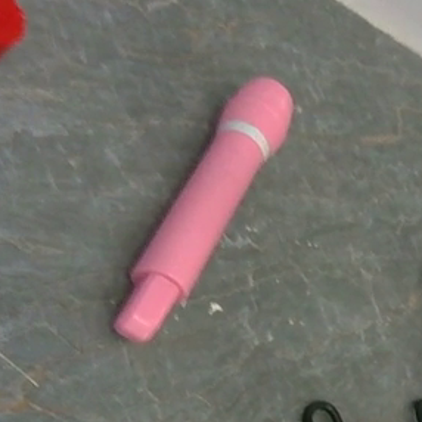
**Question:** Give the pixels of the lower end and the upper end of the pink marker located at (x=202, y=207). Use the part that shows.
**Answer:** (x=128, y=338) and (x=276, y=81)

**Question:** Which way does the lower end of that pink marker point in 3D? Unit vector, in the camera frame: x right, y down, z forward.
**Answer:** (-0.38, 0.69, -0.62)

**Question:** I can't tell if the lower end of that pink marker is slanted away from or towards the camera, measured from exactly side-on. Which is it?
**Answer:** towards

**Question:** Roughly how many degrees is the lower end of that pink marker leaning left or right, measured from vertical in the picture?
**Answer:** left by 30 deg

